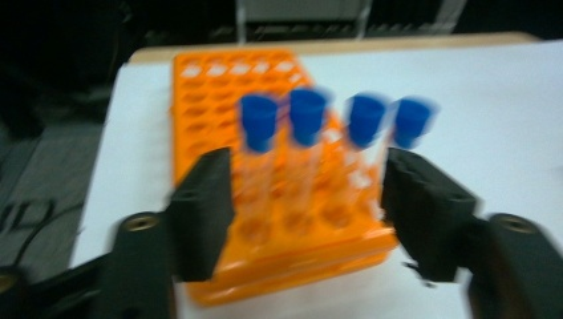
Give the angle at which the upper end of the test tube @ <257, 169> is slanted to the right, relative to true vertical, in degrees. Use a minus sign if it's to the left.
1
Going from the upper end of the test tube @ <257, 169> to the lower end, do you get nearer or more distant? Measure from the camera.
more distant
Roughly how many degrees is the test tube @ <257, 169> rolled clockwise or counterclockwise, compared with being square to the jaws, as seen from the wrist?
5 deg CW
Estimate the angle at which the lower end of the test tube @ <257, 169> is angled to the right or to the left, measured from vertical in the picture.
2 deg left
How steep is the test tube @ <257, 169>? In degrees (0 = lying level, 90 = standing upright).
87 deg
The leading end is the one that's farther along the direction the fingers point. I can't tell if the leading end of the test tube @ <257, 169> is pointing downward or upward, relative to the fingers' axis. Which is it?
down
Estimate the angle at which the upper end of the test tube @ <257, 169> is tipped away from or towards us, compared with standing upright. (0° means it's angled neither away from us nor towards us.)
3 deg away
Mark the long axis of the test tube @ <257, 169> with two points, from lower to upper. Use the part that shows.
<255, 243> and <259, 95>
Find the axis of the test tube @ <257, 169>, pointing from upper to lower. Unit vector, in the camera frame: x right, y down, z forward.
[-0.08, 0.77, 0.64]
